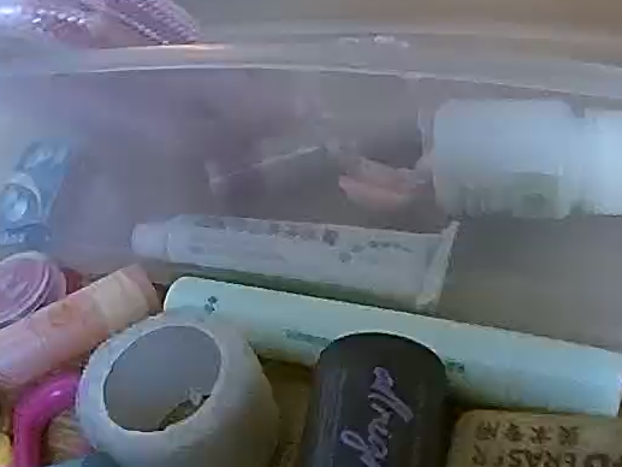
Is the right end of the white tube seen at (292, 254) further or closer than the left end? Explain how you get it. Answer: Ends: right (450, 277); left (133, 233)
Axis, left to right (right, down, forward): [0.89, 0.11, -0.45]
Result: closer
